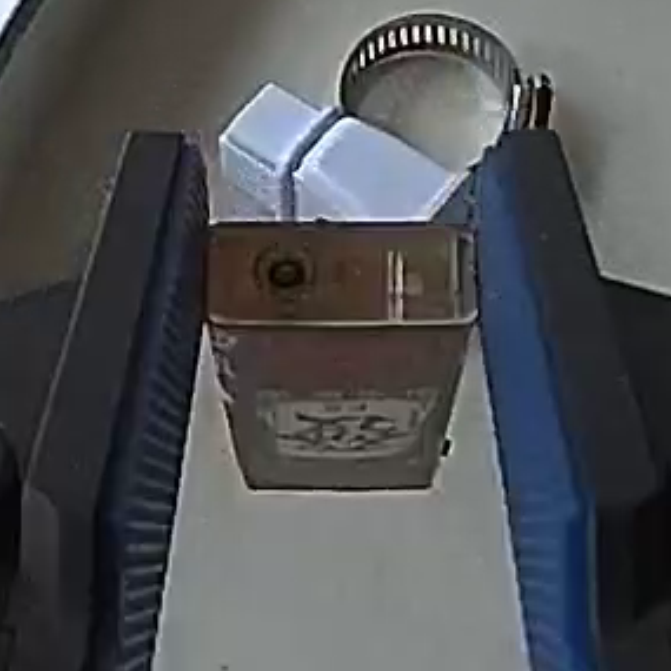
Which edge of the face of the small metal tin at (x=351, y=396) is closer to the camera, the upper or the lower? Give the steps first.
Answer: Normal (right, down, forward): (0.10, 0.86, -0.50)
Result: the upper edge
